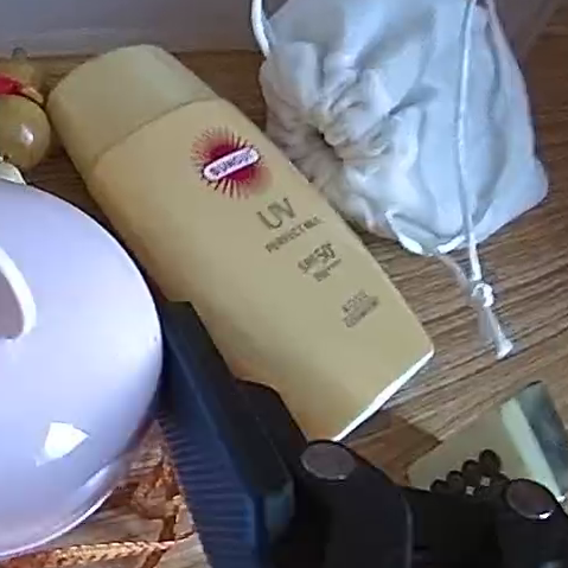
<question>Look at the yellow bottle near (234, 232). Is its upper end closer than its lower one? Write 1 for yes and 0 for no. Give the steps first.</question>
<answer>Ends: upper (78, 65); lower (382, 405)
Axis, lower to upper (right, down, forward): (-0.66, -0.73, 0.20)
Result: 0</answer>
